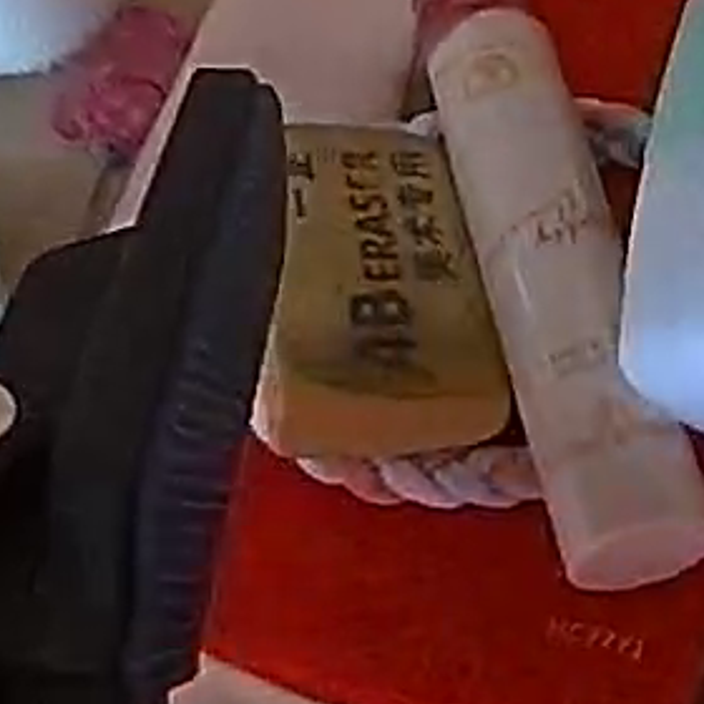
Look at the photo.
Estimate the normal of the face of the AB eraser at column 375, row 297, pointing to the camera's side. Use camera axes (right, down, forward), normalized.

x=0.05, y=-0.52, z=-0.85

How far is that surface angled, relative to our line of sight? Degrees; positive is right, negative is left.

4

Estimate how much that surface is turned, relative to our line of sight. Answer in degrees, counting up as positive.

34

